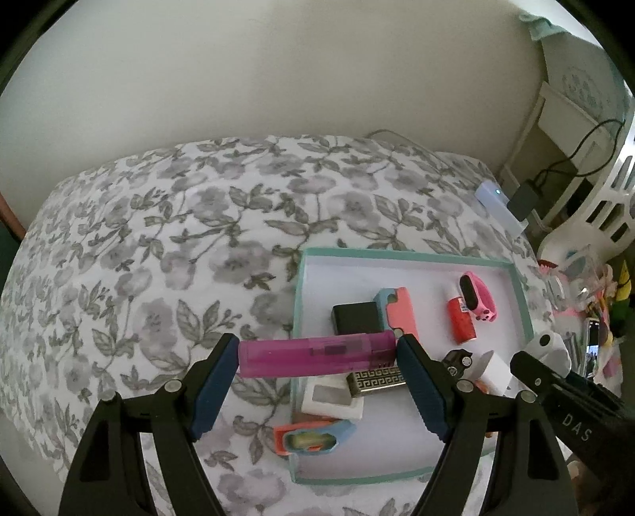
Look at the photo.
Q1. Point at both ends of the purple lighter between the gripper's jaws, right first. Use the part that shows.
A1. (x=396, y=346) and (x=238, y=361)

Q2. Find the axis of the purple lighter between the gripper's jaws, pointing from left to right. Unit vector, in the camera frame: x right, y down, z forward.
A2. (0.99, -0.09, 0.04)

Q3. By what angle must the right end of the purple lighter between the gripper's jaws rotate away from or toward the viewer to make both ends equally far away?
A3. 0 deg.

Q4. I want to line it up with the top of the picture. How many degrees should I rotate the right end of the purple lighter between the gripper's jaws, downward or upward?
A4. Turn it 6 deg down.

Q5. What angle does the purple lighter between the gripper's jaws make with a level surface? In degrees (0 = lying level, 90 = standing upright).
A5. 3 deg.

